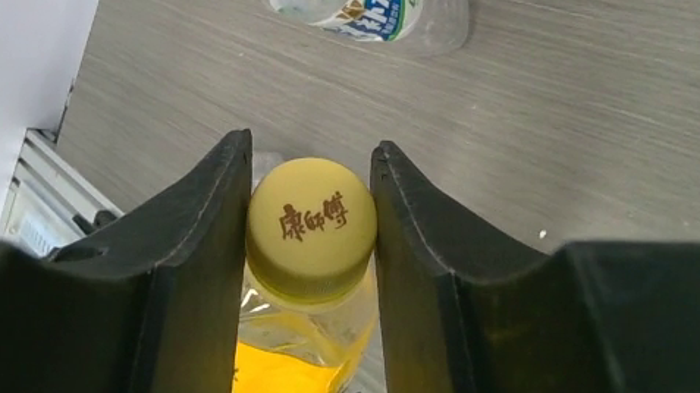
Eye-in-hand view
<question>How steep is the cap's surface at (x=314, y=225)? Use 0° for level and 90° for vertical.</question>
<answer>47 degrees.</answer>
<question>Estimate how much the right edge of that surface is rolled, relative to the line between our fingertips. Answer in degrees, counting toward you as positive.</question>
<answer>-4</answer>
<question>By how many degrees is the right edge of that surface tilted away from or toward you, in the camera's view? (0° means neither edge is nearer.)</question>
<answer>Away by 3 degrees.</answer>
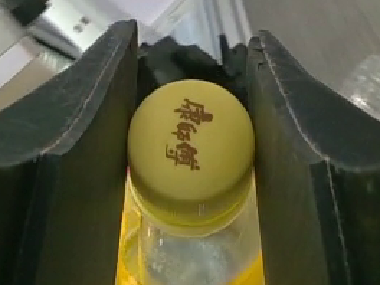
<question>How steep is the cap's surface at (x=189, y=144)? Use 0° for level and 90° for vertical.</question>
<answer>48 degrees.</answer>
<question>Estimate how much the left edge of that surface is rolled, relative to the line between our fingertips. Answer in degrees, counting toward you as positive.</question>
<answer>-1</answer>
